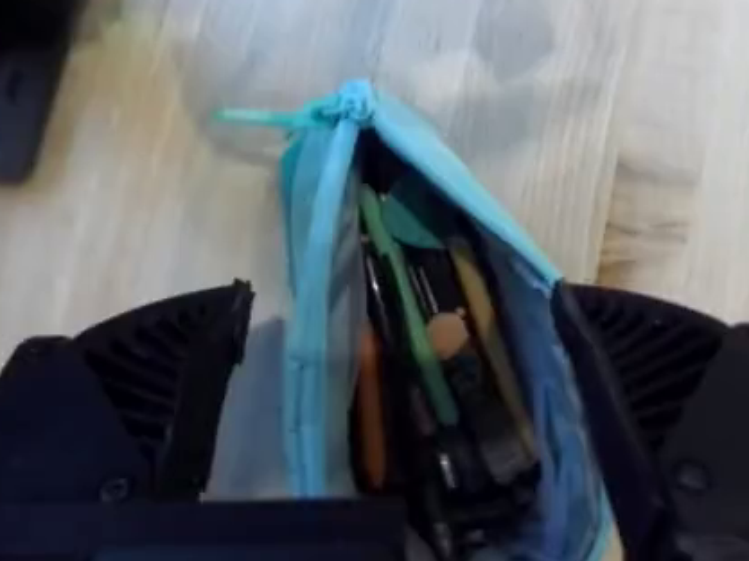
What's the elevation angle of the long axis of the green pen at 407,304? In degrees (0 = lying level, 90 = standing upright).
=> 4 degrees
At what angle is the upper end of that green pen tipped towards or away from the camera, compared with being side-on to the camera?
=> Towards the camera by 4 degrees
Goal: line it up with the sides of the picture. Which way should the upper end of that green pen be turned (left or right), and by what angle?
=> Turn it right by 20 degrees
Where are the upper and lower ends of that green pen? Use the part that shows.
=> 364,185 and 451,426
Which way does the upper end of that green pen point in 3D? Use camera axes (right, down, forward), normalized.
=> x=-0.34, y=-0.94, z=-0.01
